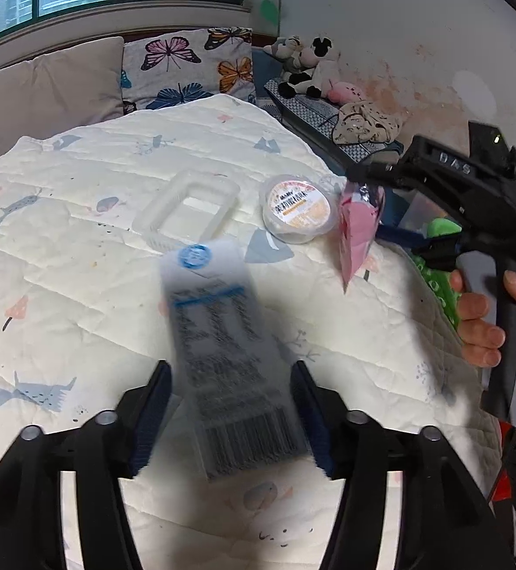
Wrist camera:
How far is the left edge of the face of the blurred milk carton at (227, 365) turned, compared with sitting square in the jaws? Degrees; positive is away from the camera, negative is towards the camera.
-6
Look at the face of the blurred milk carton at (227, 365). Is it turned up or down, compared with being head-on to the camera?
up
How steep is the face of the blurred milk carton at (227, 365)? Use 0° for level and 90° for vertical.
0°
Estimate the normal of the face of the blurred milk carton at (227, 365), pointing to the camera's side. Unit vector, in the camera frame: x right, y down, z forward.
x=0.22, y=-0.54, z=-0.82
